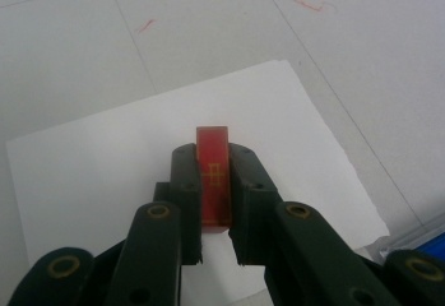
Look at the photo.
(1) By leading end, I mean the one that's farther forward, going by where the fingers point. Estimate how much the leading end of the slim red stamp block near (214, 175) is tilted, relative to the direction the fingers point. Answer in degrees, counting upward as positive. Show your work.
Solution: Ends: upper (211, 126); lower (217, 226)
Axis, lower to upper (right, down, forward): (-0.07, -0.92, 0.39)
Fingers: (-0.13, -0.31, 0.94)
Result: 49
